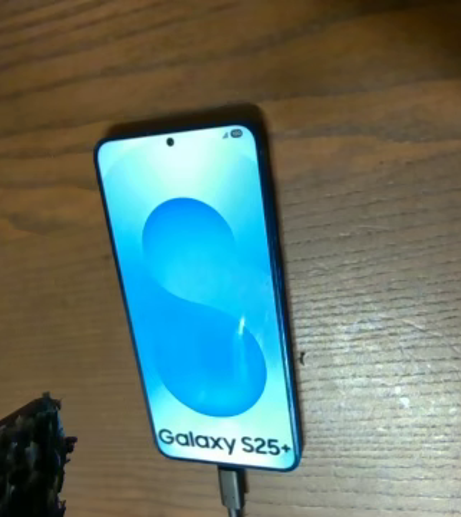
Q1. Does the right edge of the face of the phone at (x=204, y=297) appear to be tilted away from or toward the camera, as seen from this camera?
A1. toward

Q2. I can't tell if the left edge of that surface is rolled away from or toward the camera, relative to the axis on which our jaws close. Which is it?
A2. away

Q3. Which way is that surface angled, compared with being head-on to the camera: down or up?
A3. down

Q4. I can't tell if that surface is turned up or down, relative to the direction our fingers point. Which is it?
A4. up

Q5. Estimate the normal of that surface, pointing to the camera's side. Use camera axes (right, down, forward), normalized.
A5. (-0.37, 0.27, -0.89)

